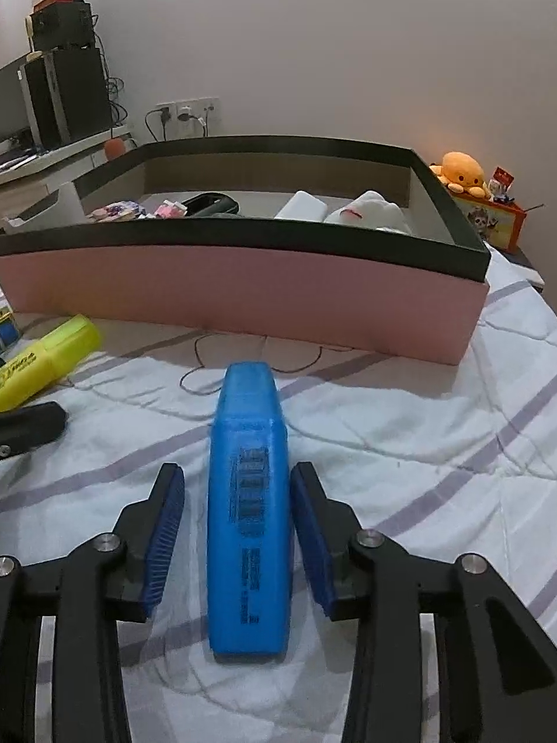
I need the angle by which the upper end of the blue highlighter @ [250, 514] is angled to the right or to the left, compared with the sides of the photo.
0°

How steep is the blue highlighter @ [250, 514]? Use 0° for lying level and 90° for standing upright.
6°

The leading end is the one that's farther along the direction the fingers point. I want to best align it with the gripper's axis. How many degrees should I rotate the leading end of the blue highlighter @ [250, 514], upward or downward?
Turn it 38° down

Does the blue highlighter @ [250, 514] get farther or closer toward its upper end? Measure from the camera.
Farther

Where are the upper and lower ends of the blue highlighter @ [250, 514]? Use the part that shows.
[250, 361] and [249, 663]

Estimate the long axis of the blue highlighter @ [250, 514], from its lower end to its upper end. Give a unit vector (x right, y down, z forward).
x=-0.06, y=-0.78, z=0.63

